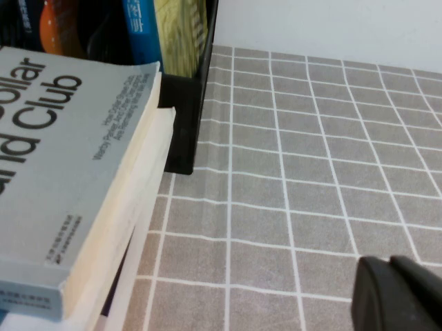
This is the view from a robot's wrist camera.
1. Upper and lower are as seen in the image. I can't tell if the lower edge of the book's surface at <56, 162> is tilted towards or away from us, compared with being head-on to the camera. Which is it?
towards
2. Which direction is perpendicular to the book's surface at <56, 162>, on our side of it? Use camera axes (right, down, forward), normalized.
(0.13, -0.76, -0.64)
